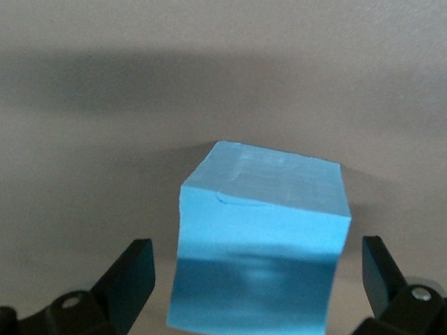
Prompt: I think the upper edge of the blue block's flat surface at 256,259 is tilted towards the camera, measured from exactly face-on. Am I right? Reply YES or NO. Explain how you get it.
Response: Normal (right, down, forward): (-0.19, 0.34, -0.92)
Result: YES

